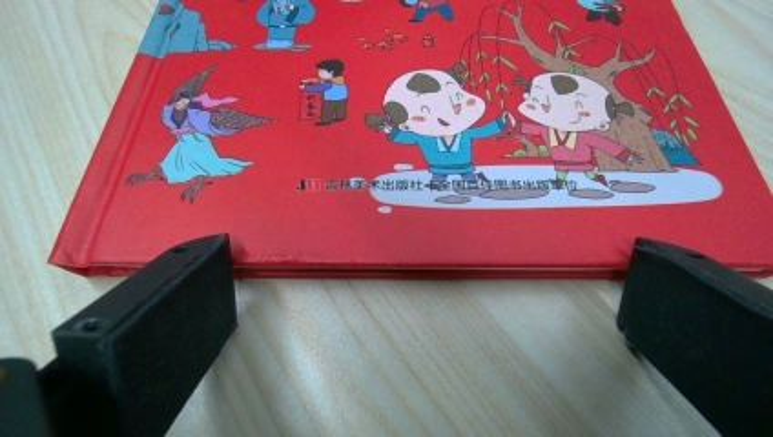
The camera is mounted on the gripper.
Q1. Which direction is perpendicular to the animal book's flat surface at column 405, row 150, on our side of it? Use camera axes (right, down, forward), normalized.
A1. x=-0.01, y=-0.44, z=-0.90

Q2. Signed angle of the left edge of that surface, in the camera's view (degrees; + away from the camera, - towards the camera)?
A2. -2

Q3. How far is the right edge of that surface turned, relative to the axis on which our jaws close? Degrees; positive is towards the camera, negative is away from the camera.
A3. 1

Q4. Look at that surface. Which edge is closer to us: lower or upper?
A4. the lower edge

